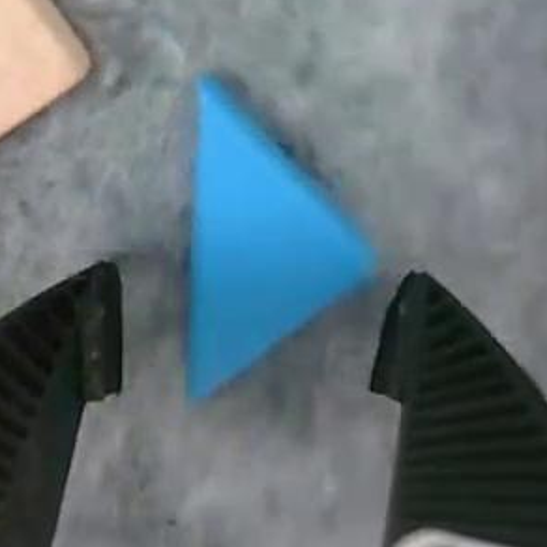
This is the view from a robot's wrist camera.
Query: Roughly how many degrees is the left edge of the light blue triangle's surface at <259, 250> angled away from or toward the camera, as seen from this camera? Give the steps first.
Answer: Normal (right, down, forward): (0.10, 0.50, -0.86)
Result: Toward by 6 degrees
